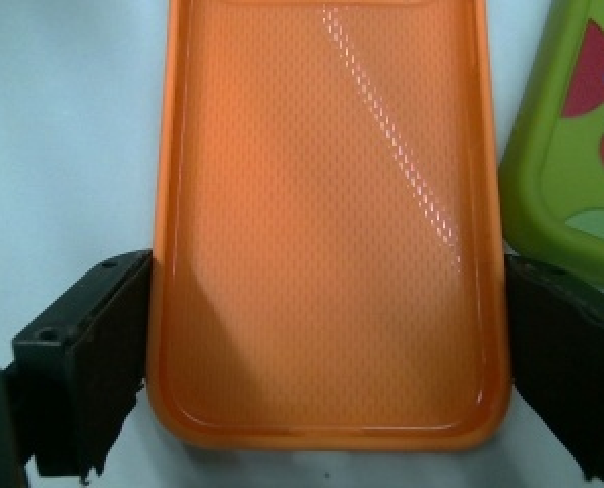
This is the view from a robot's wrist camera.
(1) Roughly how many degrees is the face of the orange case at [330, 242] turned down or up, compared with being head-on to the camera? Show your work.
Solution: Normal (right, down, forward): x=0.02, y=-0.22, z=-0.98
Result: 13° up
